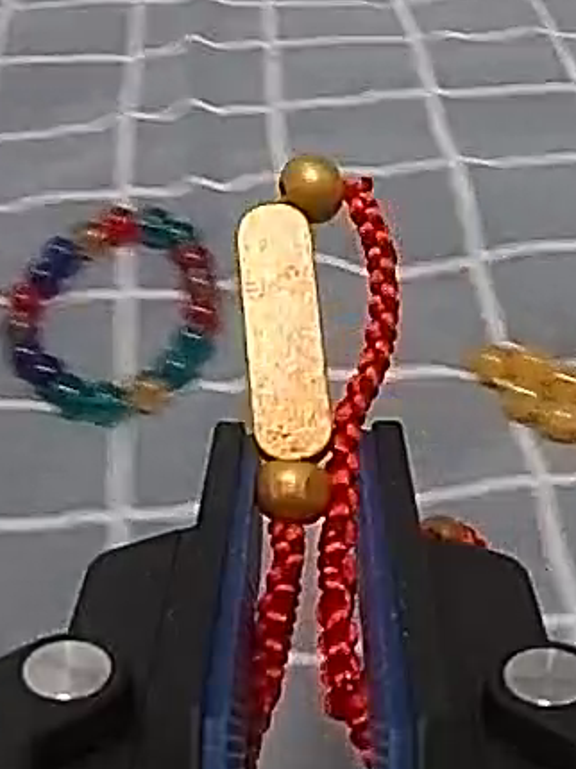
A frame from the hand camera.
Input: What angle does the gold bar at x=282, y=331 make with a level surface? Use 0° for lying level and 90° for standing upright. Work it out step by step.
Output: Ends: upper x=265, y=203; lower x=300, y=459
Axis, lower to upper (right, down, forward): x=-0.13, y=-0.92, z=0.38
Up: x=-0.03, y=-0.62, z=-0.78
Result: 16 degrees
